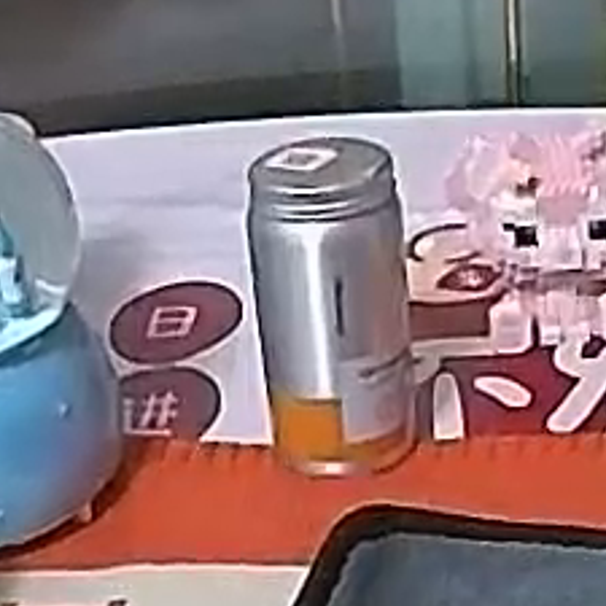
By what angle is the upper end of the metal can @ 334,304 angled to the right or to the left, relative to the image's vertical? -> 8 degrees to the left
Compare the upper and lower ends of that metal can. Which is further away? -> the lower end
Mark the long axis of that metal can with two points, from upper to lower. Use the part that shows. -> 311,136 and 357,473
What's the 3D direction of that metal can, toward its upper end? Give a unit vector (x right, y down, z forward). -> [-0.14, -0.92, -0.36]
